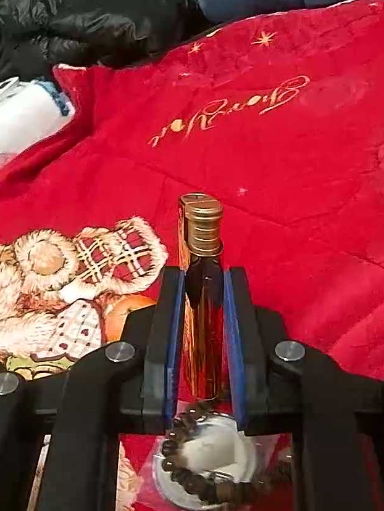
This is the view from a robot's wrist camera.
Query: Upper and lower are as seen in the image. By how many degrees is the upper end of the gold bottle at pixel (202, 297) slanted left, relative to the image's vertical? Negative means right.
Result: 1
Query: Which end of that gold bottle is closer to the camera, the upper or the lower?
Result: Upper
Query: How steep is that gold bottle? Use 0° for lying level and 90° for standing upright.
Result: 59 deg
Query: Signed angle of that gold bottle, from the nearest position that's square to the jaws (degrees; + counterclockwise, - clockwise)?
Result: 1
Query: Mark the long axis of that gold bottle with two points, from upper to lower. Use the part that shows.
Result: (201, 193) and (204, 399)
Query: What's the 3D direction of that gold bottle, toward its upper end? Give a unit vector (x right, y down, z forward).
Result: [-0.02, -0.92, -0.38]
